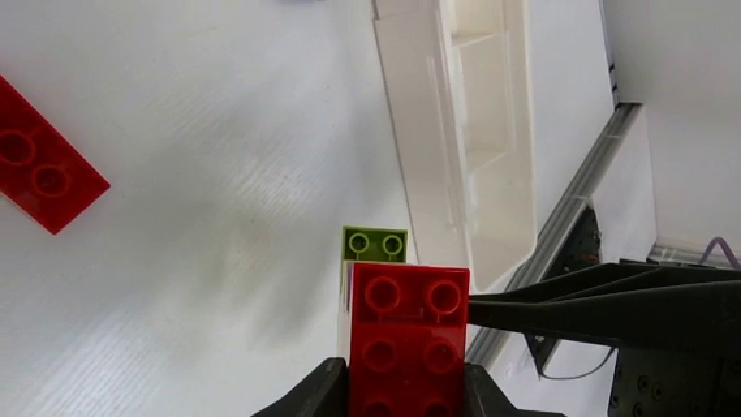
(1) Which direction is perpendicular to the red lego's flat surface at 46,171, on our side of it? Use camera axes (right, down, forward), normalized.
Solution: [0.67, 0.09, -0.74]
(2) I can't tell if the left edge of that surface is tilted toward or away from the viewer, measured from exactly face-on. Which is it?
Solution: Toward.
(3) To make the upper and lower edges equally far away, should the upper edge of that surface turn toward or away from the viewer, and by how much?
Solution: Turn it 1 degree away from the viewer.
